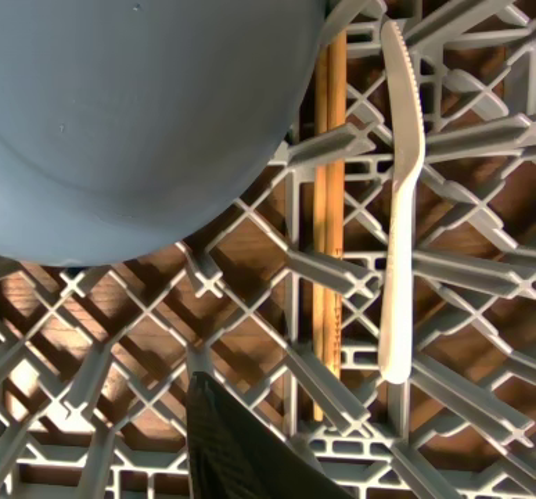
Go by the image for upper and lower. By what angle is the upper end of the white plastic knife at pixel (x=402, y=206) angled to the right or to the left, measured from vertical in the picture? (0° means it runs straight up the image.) 2 degrees to the right
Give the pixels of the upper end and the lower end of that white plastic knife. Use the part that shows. (x=409, y=17) and (x=394, y=383)
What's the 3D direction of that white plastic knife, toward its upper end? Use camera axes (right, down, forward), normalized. [0.01, -0.99, -0.10]
